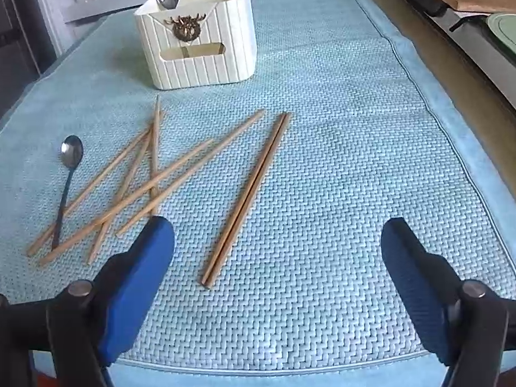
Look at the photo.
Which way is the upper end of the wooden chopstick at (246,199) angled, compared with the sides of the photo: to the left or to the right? right
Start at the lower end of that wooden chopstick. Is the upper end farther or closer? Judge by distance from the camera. farther
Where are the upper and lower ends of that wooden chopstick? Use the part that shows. (287,112) and (204,286)
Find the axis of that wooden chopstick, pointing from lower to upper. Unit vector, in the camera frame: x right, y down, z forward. [0.33, -0.73, 0.59]
